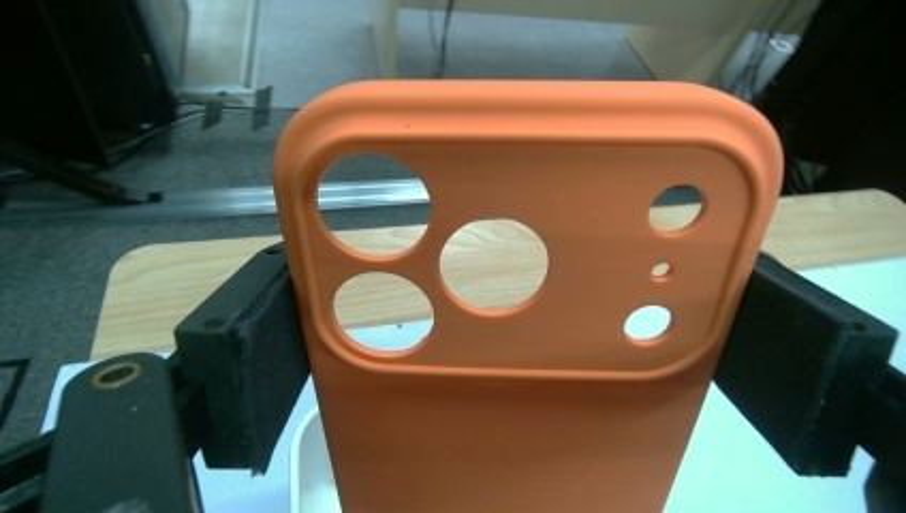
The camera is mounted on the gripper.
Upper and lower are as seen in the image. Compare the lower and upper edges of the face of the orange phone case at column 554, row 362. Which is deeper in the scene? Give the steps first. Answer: Normal (right, down, forward): (-0.03, 0.44, -0.90)
Result: The lower edge
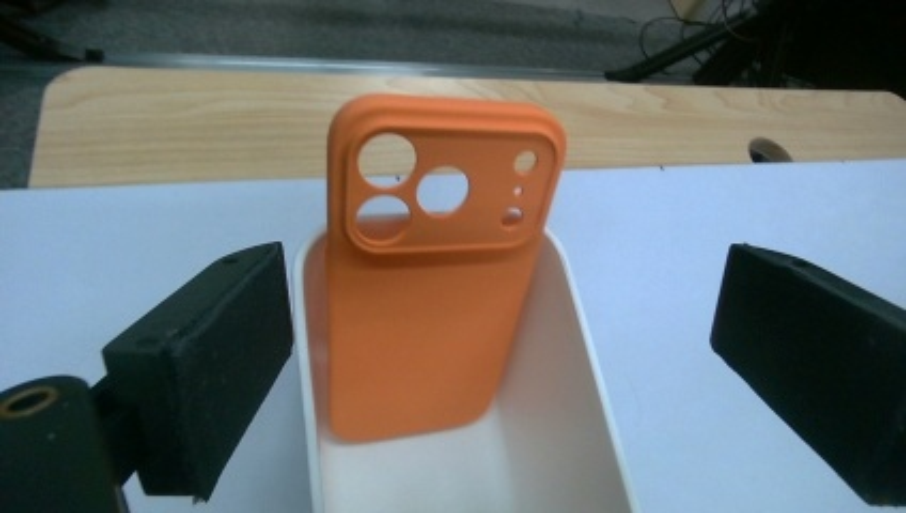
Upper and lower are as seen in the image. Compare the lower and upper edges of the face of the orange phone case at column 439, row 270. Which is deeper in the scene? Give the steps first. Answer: Normal (right, down, forward): (0.26, 0.59, -0.76)
Result: The lower edge
